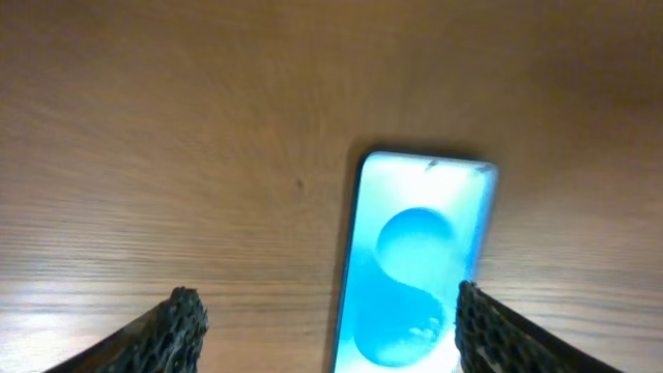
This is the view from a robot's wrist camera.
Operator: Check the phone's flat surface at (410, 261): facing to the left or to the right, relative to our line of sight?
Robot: to the right
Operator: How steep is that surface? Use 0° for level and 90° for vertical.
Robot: 2°
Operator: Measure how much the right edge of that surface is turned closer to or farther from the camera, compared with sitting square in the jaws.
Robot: farther from the camera by 5°
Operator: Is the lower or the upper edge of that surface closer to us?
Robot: the upper edge
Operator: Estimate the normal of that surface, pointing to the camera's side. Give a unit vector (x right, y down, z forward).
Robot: (0.08, 0.23, -0.97)
